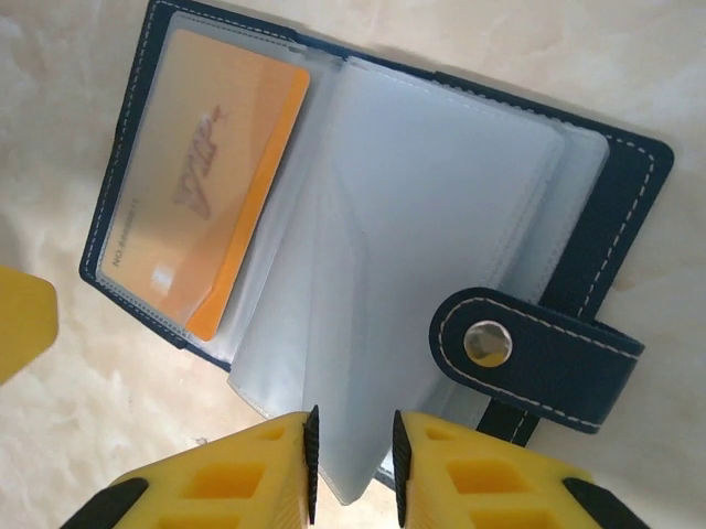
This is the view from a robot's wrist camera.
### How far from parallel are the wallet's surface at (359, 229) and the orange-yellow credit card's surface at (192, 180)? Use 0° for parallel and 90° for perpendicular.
3 degrees.

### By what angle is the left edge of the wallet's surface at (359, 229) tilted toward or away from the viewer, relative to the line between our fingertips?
27 degrees away.

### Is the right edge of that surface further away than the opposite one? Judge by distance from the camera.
No.

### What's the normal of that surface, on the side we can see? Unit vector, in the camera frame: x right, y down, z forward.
[-0.45, -0.02, -0.90]

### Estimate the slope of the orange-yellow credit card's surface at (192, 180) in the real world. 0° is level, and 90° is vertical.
2 degrees.

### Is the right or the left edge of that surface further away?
Left.

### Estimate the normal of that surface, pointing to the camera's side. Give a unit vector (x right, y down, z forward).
[-0.42, 0.01, -0.91]

